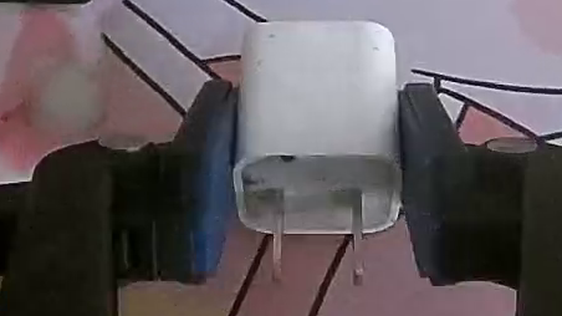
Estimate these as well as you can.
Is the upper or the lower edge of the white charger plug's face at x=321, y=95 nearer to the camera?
the lower edge
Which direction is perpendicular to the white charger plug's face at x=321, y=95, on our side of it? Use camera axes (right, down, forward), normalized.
x=-0.01, y=-0.50, z=-0.86
